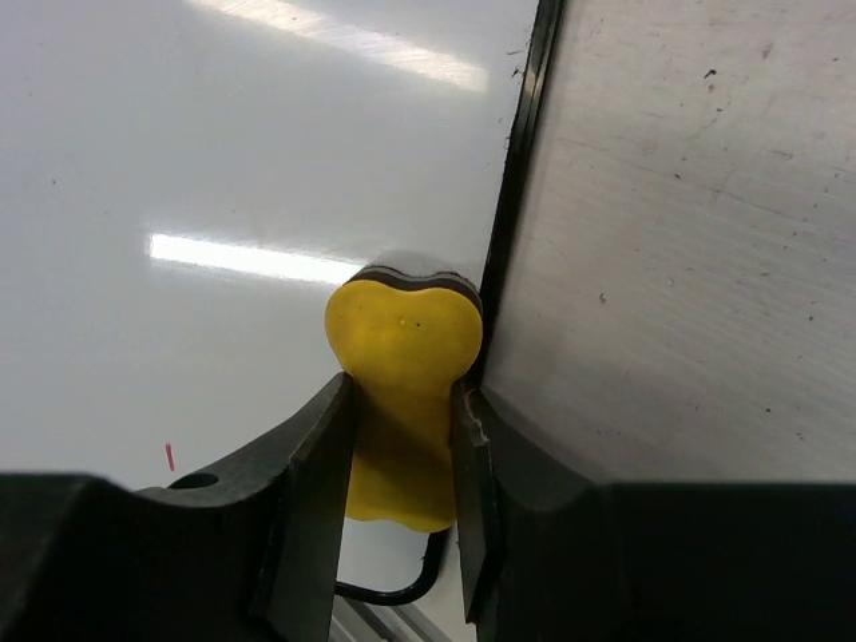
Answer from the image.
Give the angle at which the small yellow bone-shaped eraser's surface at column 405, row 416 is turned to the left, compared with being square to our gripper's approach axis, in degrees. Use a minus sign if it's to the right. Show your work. Normal (right, down, forward): (-0.05, 0.34, -0.94)
Fingers: (0.01, -0.77, 0.64)
Result: 3
